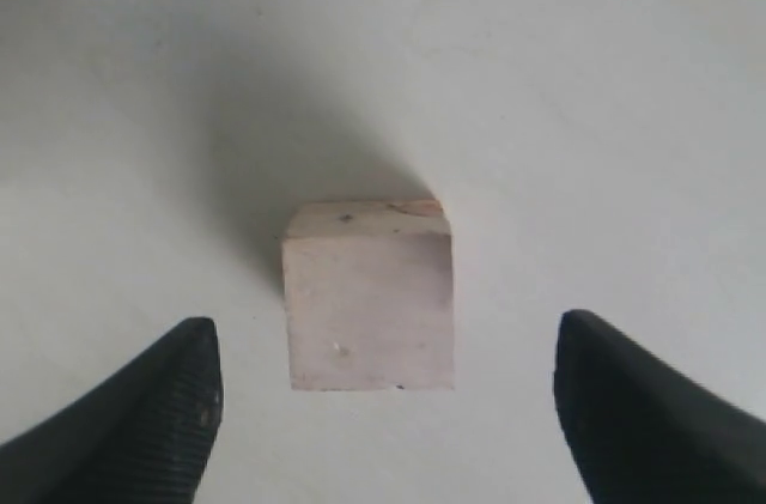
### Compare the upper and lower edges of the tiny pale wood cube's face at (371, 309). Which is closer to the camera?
upper

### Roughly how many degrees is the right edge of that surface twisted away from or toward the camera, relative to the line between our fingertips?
2° toward

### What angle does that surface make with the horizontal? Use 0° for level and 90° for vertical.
1°

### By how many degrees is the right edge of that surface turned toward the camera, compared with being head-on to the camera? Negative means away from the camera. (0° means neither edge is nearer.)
2

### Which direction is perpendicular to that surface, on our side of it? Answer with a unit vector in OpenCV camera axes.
(-0.01, 0.25, -0.97)

